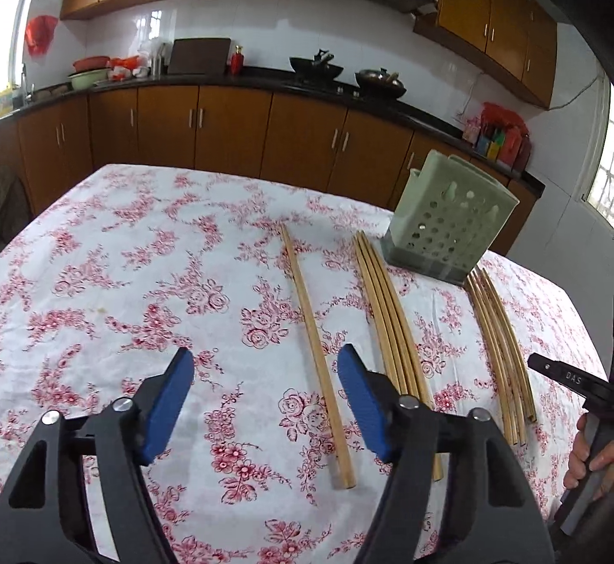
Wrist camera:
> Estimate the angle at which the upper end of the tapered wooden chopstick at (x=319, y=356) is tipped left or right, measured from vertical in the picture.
Left by 14°
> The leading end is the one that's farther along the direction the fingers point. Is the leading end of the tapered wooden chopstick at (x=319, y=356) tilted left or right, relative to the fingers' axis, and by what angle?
Left by 7°
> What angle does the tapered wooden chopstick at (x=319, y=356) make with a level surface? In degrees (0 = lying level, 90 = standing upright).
1°
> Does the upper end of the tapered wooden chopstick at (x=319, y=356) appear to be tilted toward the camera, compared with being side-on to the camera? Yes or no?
No
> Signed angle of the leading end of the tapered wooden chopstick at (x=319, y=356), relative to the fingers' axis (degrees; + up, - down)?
29
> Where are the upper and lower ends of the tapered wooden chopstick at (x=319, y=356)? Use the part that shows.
(x=282, y=224) and (x=349, y=488)
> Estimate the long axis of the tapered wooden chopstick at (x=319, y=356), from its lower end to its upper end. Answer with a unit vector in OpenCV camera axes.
x=-0.22, y=-0.70, z=0.68
